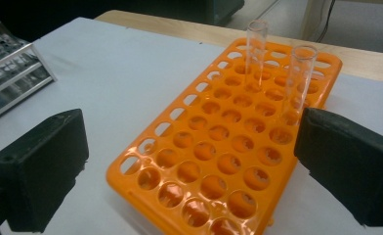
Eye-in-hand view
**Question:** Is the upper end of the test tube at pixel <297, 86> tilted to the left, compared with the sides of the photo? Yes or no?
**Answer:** no

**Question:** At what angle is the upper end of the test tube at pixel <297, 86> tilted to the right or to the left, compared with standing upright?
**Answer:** 4 degrees left

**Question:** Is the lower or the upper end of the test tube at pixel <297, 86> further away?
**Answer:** lower

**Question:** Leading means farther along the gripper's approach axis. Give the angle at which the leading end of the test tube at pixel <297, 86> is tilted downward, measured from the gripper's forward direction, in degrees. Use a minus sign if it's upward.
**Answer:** 55

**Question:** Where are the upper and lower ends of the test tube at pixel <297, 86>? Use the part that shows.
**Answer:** <305, 45> and <289, 125>

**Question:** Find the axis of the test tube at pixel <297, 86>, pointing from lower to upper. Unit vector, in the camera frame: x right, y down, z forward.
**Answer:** [-0.24, -0.57, -0.78]

